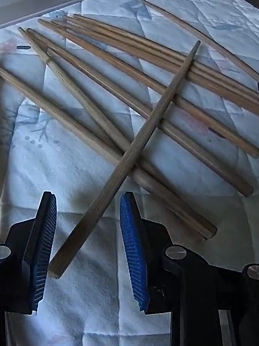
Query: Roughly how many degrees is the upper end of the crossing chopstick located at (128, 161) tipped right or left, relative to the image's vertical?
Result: 32° right
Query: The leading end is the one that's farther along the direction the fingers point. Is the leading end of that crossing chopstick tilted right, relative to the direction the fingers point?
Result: yes
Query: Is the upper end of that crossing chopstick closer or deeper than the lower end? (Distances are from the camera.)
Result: deeper
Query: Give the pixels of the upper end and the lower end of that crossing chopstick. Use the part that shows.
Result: (198, 42) and (50, 275)
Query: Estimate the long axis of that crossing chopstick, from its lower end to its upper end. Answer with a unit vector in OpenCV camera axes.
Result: x=0.44, y=-0.71, z=0.55
